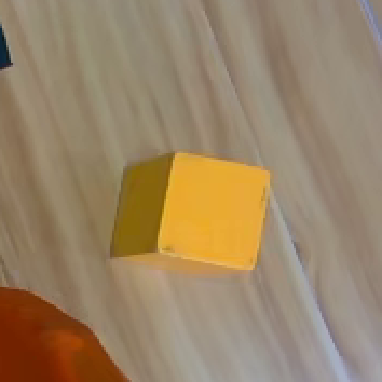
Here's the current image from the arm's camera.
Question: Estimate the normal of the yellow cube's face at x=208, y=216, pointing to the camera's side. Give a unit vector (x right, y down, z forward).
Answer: [0.47, -0.10, -0.88]

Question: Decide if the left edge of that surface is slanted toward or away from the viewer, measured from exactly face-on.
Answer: Toward the viewer.

